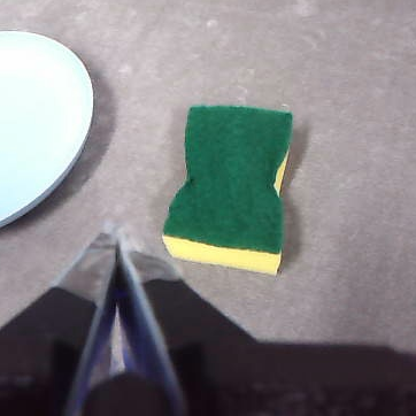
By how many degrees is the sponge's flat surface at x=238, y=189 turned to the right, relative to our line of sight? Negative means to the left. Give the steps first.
Normal (right, down, forward): (-0.11, -0.46, -0.88)
Result: -4

